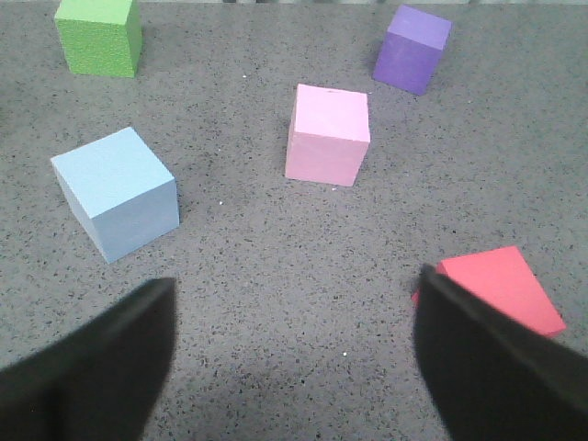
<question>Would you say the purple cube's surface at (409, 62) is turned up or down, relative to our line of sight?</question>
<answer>Down.</answer>
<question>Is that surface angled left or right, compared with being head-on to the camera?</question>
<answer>Left.</answer>
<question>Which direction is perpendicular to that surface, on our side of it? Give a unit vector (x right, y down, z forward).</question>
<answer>(-0.38, 0.74, -0.56)</answer>
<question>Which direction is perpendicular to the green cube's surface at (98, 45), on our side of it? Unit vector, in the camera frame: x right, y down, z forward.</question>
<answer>(0.08, 0.83, -0.55)</answer>
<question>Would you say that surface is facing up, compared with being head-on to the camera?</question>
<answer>No.</answer>
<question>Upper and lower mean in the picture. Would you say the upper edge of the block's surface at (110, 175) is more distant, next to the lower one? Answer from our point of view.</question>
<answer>Yes.</answer>
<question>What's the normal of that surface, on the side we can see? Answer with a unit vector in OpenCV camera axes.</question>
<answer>(0.14, -0.56, -0.82)</answer>
